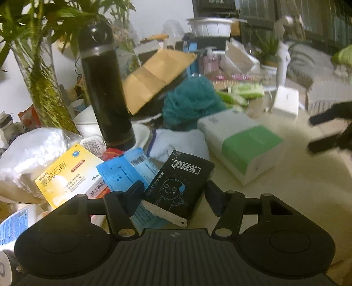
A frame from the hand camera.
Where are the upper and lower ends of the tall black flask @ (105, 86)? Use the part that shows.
(93, 21) and (123, 151)

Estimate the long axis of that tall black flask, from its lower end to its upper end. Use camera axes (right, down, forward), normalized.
[-0.08, -0.81, -0.58]

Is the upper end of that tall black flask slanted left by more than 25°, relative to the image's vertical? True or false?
False.

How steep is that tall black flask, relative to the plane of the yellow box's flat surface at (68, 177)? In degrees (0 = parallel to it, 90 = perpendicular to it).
78°.

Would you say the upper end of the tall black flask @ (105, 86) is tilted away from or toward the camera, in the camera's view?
Toward.

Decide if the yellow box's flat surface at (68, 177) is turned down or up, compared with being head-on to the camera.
Up.

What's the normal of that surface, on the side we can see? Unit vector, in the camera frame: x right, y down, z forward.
[0.07, -0.72, -0.69]

